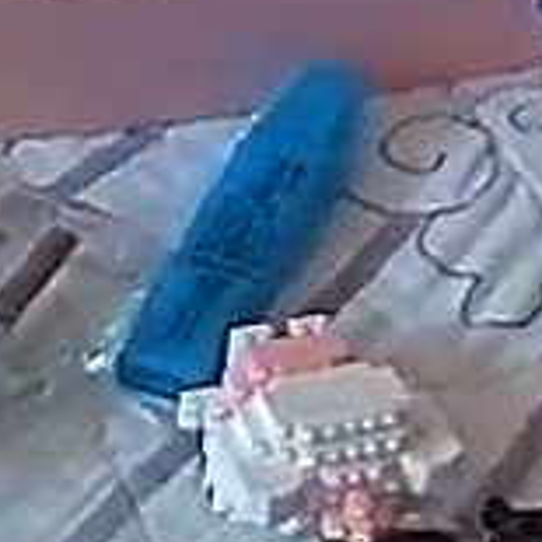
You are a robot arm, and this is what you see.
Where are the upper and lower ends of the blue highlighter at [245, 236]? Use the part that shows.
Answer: [348, 72] and [135, 397]
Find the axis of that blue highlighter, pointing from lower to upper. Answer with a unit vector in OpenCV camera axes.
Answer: [0.37, -0.65, 0.67]
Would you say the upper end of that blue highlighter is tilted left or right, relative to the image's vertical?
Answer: right
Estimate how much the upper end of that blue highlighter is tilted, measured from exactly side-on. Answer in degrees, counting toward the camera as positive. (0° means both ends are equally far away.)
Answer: -43
